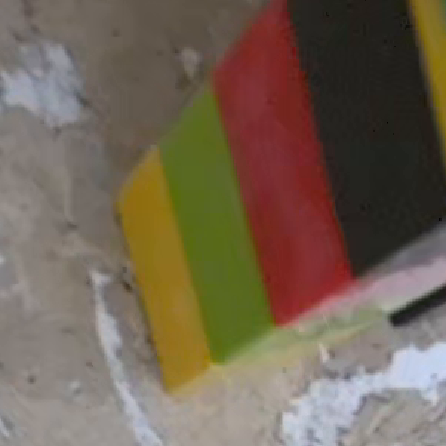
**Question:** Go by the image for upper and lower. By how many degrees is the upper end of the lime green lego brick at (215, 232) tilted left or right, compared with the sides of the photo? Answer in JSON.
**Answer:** {"direction": "left", "degrees": 13}

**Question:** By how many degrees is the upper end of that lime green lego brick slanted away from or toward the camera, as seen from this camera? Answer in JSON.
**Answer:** {"direction": "away", "degrees": 6}

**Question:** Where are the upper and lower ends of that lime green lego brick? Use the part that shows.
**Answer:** (183, 96) and (244, 357)

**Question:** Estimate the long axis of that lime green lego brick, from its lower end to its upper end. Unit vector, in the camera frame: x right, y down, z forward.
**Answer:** [-0.28, -0.95, 0.11]

